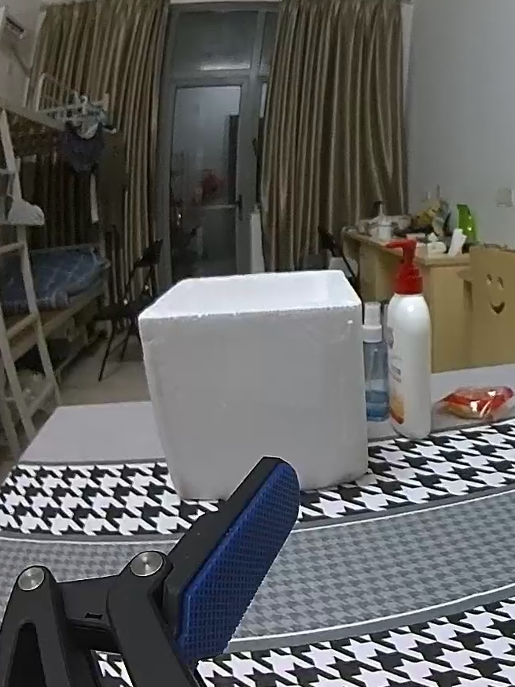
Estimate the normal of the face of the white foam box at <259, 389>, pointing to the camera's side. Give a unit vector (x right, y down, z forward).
[-0.05, 0.32, -0.95]

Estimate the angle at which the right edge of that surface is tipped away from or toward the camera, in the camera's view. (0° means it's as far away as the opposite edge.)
toward by 3°

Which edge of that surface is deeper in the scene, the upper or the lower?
lower

